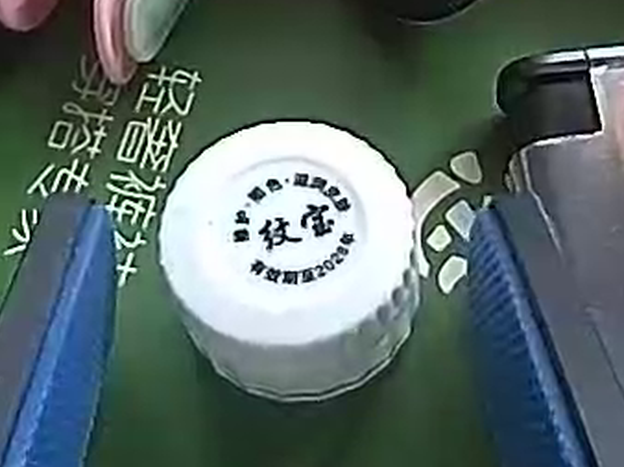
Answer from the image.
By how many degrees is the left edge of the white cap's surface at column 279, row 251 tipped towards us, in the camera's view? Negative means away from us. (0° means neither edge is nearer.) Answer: -5
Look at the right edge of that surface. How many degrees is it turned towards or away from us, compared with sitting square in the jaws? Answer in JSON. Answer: {"direction": "towards", "degrees": 5}
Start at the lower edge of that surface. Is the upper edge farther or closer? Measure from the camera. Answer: Farther.
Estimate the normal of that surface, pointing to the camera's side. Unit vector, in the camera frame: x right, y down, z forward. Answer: [-0.06, -0.42, -0.91]
